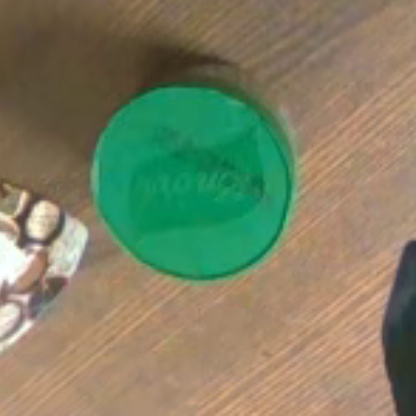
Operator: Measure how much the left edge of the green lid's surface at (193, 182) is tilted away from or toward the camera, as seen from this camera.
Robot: away by 5 degrees
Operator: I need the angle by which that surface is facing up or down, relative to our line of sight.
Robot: down by 12 degrees
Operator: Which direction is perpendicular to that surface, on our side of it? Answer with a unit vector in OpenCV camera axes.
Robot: (-0.08, 0.23, -0.97)
